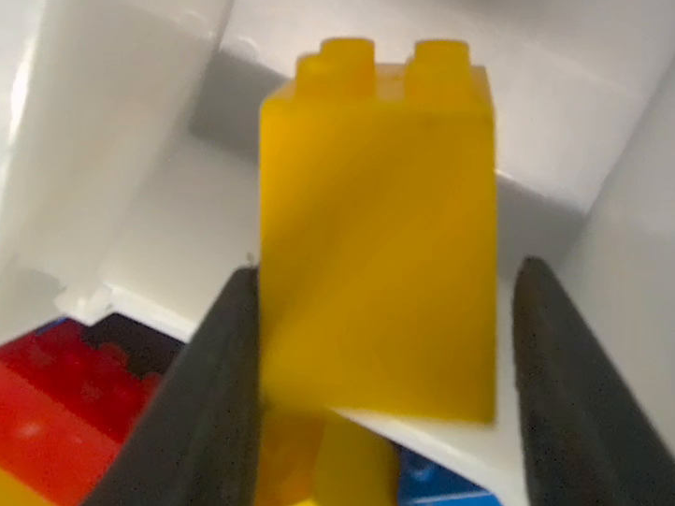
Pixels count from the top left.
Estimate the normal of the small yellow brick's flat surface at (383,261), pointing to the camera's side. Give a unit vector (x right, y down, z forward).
(-0.12, 0.45, -0.89)
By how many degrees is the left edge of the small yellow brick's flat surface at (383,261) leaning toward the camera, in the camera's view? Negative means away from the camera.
-3
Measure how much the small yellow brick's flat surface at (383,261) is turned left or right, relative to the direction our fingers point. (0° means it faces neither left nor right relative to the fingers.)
Left by 5 degrees
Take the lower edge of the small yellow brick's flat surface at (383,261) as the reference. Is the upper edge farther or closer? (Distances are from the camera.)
Closer
